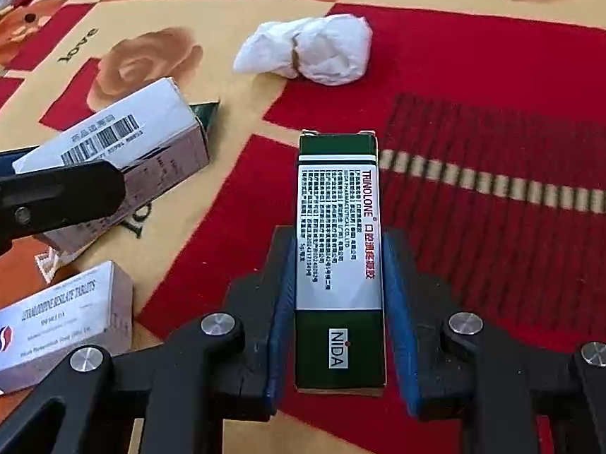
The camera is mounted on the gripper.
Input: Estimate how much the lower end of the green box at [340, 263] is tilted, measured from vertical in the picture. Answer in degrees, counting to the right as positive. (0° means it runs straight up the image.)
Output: 0
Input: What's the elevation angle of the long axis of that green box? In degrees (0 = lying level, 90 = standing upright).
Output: 10 deg
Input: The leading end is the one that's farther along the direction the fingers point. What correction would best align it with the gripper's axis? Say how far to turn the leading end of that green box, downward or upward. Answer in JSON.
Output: {"turn": "down", "degrees": 46}
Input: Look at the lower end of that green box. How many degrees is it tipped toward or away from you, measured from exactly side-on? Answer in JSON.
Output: {"direction": "toward", "degrees": 13}
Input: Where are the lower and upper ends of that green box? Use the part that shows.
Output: [339, 394] and [340, 131]
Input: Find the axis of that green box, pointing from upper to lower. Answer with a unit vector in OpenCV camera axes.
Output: (-0.04, 0.96, -0.29)
